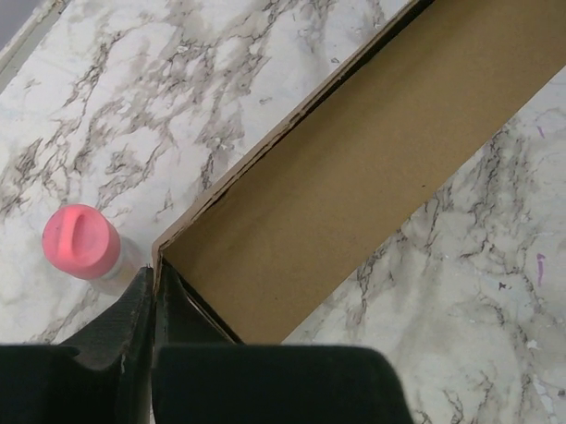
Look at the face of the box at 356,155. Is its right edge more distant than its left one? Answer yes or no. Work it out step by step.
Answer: Normal (right, down, forward): x=0.30, y=-0.06, z=-0.95
Result: Yes.
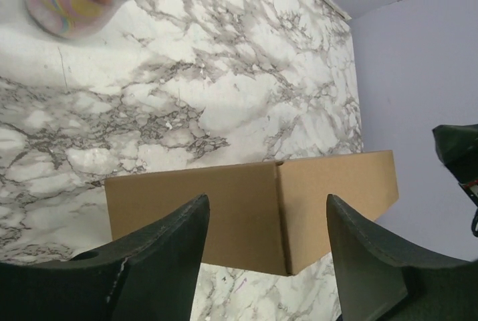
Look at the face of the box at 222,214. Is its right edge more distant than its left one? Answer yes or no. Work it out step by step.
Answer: Normal (right, down, forward): x=-0.66, y=0.03, z=-0.75
Result: No.
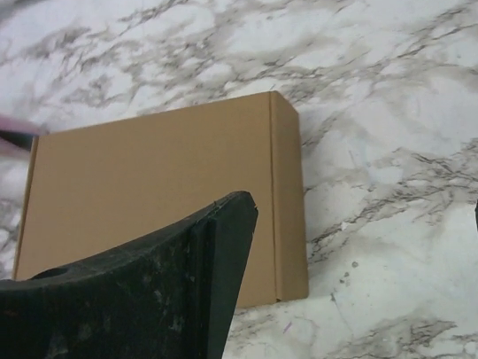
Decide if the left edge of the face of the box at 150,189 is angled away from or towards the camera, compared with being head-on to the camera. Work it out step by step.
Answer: Normal (right, down, forward): x=-0.49, y=-0.20, z=-0.85
Result: Away.
